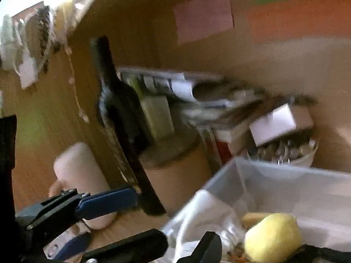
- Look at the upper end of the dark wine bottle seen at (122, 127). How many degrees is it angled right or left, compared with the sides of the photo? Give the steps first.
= Ends: upper (105, 34); lower (156, 216)
Result: 15 deg left
